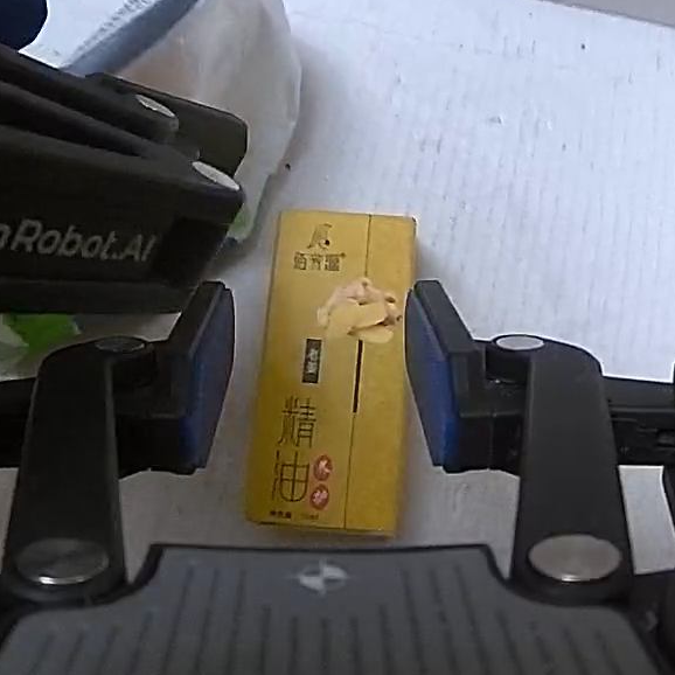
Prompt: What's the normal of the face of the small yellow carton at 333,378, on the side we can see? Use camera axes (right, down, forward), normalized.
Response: [-0.04, -0.24, -0.97]

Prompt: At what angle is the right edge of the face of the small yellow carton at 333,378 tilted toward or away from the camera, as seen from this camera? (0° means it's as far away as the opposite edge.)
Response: toward by 2 degrees

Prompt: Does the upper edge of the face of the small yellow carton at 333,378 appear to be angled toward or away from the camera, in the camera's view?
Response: away

